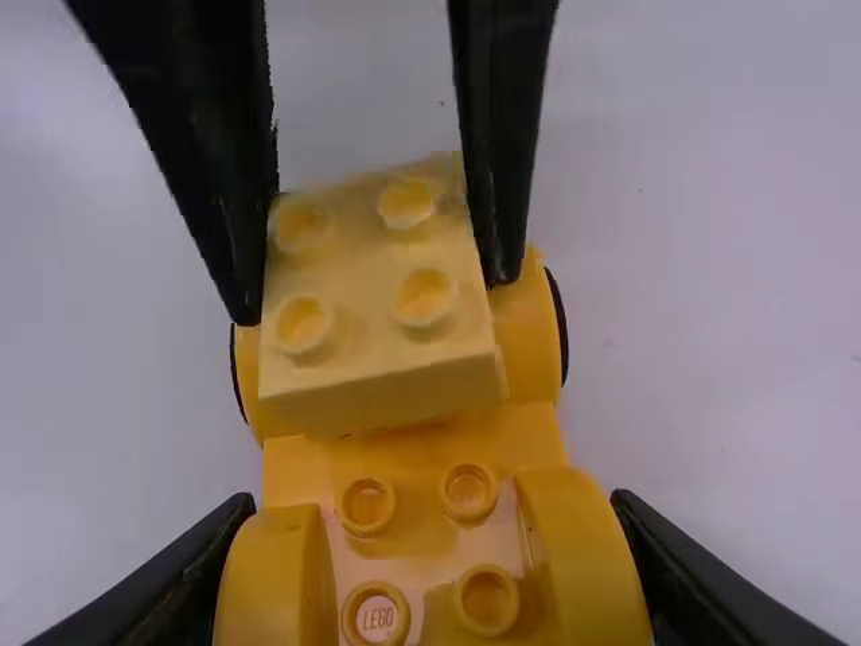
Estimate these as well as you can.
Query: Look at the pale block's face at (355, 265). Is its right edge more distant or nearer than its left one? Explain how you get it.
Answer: Normal (right, down, forward): [-0.16, -0.42, -0.90]
Result: nearer
